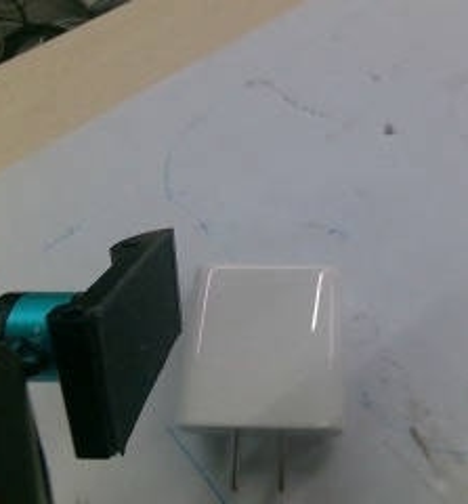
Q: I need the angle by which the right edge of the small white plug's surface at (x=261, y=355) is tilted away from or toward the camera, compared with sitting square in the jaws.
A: away from the camera by 1°
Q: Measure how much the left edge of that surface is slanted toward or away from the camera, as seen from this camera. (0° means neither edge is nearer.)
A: away from the camera by 3°
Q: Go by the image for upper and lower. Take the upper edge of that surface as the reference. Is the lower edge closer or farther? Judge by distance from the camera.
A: closer
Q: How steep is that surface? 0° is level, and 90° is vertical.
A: 1°
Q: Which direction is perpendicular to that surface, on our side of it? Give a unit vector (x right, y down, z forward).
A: x=-0.11, y=-0.47, z=-0.88
